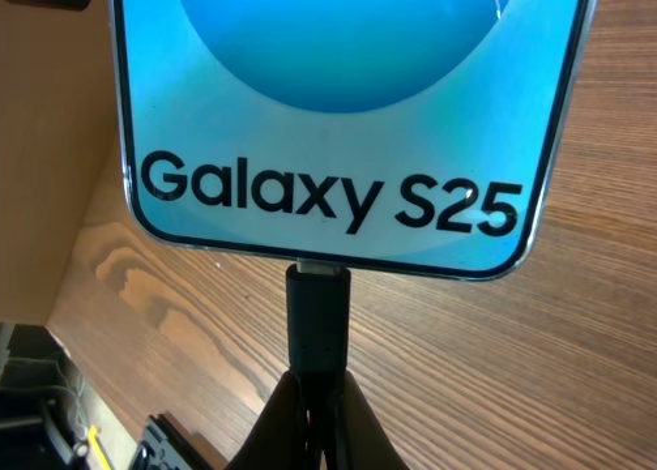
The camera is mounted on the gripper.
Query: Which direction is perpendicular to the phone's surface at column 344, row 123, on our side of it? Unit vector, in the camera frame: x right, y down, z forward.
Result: (-0.12, 0.32, -0.94)
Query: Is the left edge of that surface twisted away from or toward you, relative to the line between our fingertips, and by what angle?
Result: away by 8 degrees
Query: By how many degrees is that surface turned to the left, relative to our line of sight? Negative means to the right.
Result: 5
